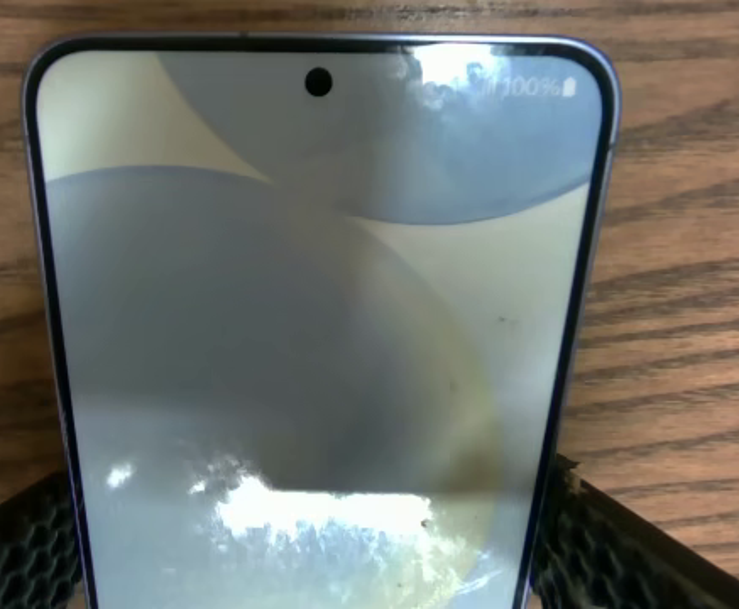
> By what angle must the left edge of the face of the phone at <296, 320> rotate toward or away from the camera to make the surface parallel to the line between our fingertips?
0 degrees
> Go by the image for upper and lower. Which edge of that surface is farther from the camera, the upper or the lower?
lower
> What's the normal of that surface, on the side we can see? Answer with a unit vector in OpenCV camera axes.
(0.13, 0.31, -0.94)
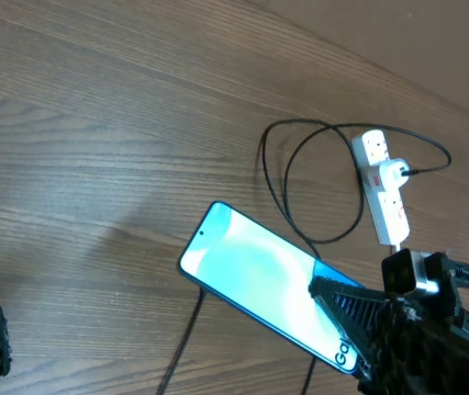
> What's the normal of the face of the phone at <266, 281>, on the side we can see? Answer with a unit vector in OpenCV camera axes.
(0.31, -0.42, -0.85)
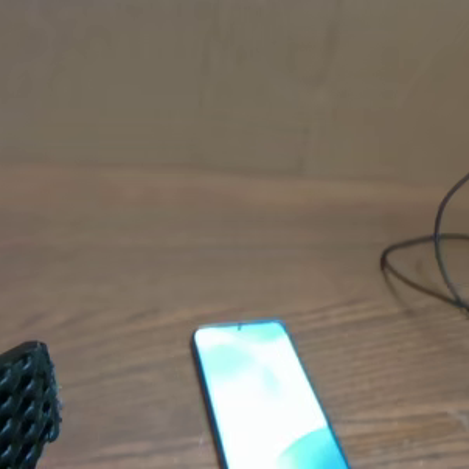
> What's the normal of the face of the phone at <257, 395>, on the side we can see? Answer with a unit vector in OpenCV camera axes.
(0.15, -0.83, -0.54)
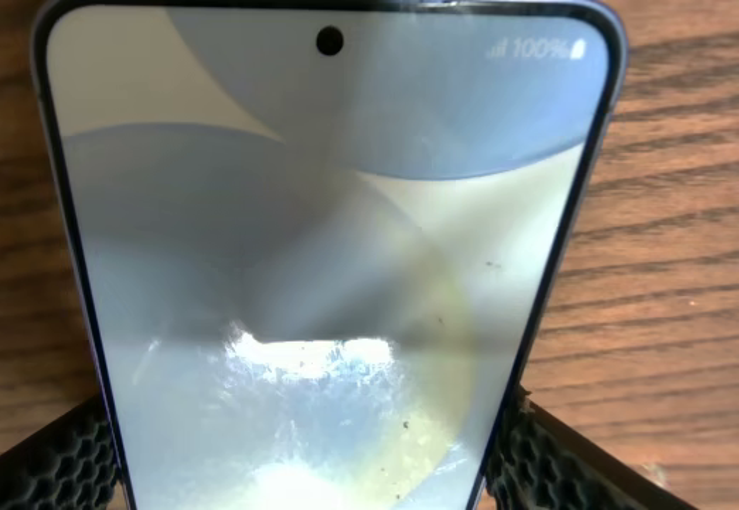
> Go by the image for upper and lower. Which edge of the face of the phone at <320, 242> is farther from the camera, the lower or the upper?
lower
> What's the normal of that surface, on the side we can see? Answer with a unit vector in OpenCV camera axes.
(0.16, 0.46, -0.87)
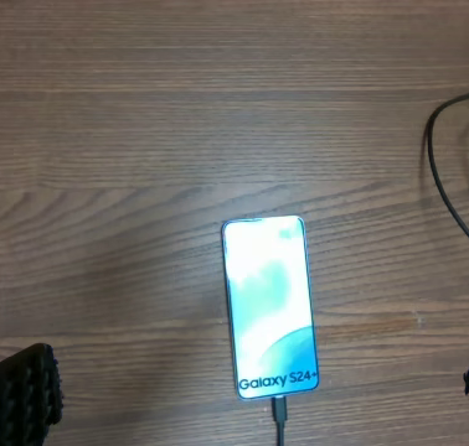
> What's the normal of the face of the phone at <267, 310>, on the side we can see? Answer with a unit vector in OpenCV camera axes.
(0.11, -0.09, -0.99)
